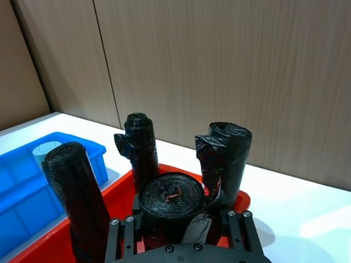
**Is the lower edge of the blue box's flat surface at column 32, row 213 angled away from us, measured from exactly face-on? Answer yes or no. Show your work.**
Normal (right, down, forward): [0.85, 0.22, -0.48]
Result: yes

